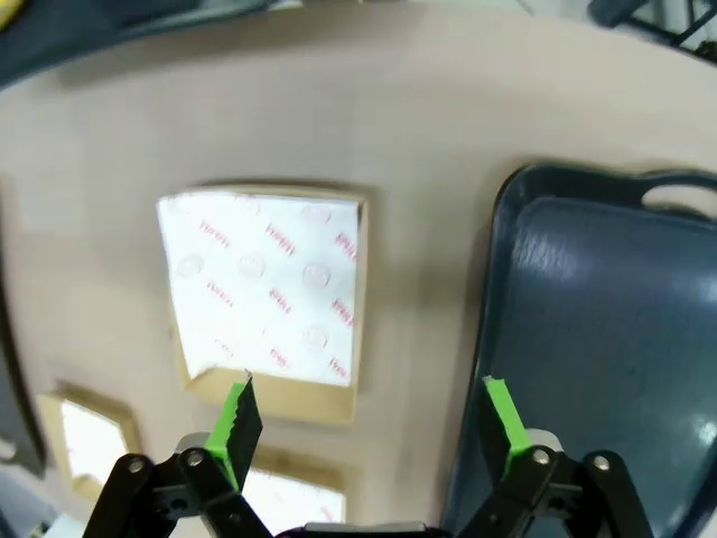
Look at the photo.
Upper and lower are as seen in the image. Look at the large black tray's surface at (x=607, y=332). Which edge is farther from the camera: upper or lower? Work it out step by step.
Normal (right, down, forward): x=-0.16, y=0.21, z=-0.97
Result: Lower.
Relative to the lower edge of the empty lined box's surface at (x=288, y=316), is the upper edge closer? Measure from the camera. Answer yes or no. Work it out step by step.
Normal (right, down, forward): x=-0.16, y=0.22, z=-0.96
Result: Yes.
